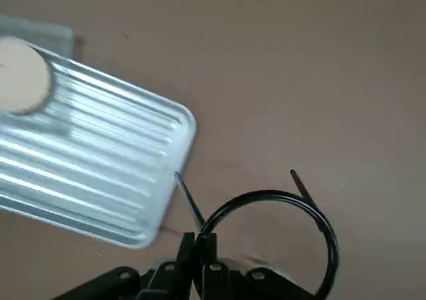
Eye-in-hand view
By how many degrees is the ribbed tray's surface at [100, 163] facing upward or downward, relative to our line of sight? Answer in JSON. {"direction": "down", "degrees": 4}
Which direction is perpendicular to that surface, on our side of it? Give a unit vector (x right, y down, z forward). [0.13, 0.01, -0.99]
